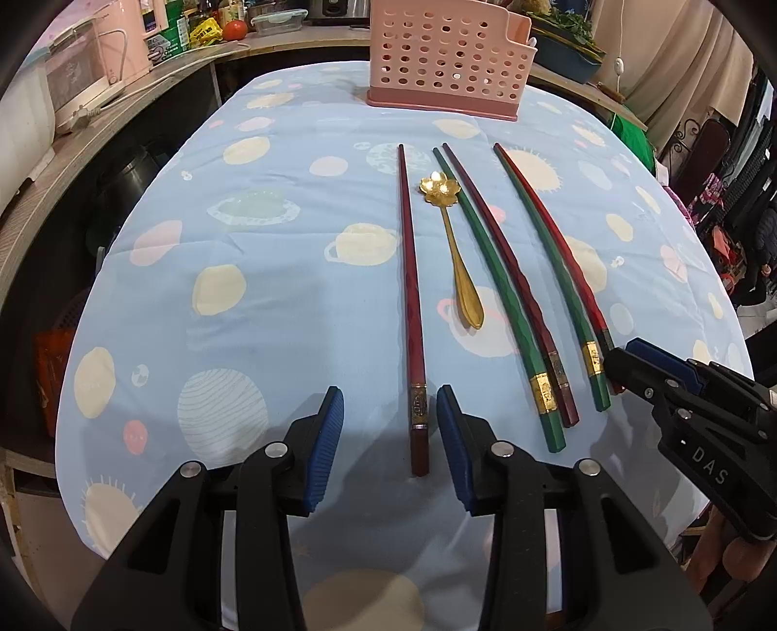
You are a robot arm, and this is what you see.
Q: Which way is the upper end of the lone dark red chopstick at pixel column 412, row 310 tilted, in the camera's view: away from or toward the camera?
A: away from the camera
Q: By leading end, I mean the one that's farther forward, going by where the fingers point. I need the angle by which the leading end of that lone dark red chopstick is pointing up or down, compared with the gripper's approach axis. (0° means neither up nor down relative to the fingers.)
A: 46 deg up
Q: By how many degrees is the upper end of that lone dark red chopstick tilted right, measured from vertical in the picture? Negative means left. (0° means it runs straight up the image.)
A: -3
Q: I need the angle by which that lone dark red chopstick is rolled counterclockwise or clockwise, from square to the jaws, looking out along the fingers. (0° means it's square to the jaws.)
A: 1 deg counterclockwise
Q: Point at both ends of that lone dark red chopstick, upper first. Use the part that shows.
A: column 400, row 145 and column 420, row 476
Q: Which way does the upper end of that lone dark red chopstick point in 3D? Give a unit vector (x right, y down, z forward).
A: x=-0.01, y=-0.88, z=0.47
